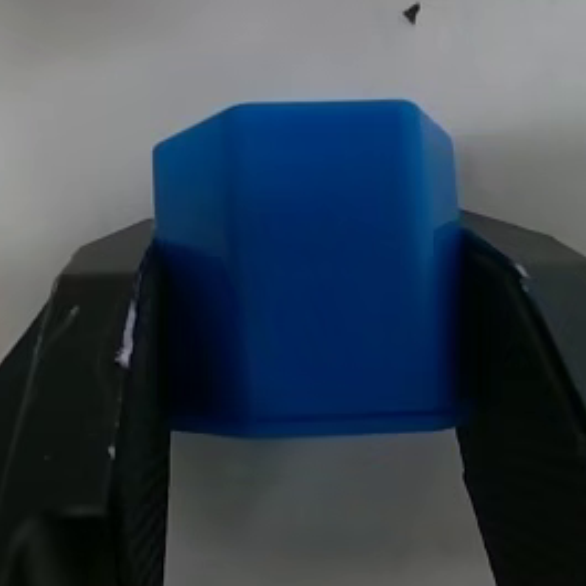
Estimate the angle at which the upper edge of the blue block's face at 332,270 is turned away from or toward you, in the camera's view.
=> away from me by 2°
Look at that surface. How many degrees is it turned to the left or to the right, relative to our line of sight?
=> to the right by 6°
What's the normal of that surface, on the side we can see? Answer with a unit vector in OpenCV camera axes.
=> [0.06, -0.02, -1.00]
